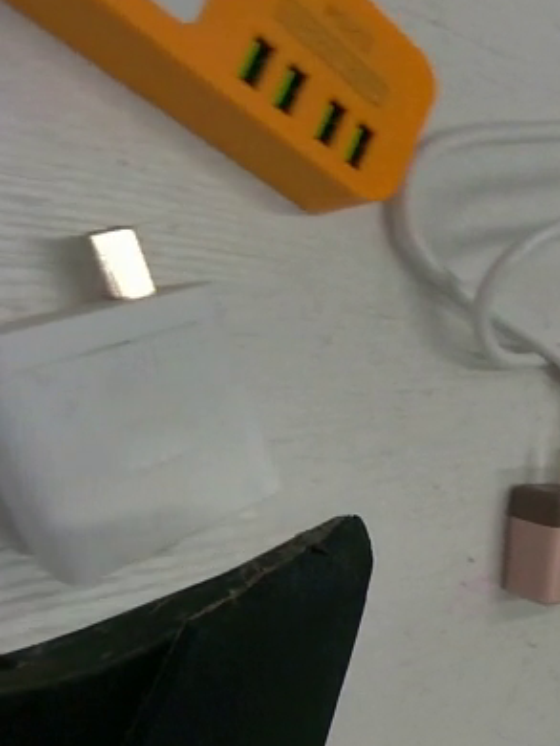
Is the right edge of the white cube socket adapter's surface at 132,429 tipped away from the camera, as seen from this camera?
yes
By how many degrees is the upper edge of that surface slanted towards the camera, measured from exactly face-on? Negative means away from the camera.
5
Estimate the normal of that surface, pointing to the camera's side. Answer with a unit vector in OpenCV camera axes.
(0.46, 0.03, -0.89)
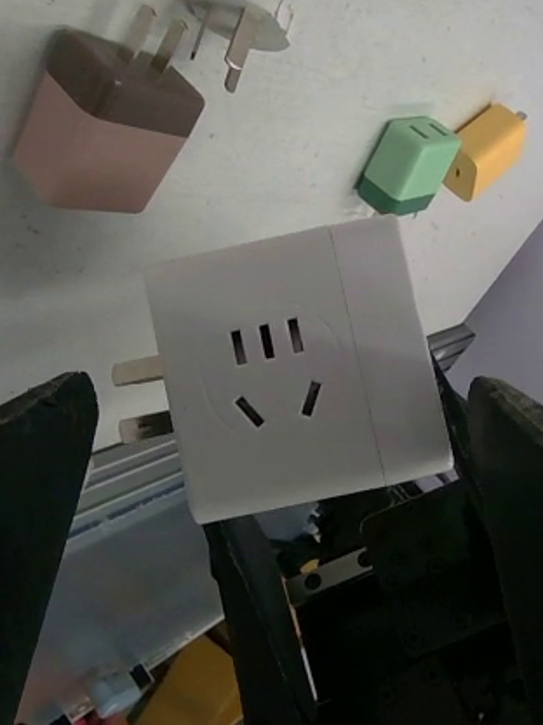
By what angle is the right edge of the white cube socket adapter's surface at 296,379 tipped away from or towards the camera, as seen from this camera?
towards by 2°
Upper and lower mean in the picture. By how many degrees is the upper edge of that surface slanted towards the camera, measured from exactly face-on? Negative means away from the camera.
2
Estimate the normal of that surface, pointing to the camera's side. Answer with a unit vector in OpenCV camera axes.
(-0.07, 0.01, -1.00)
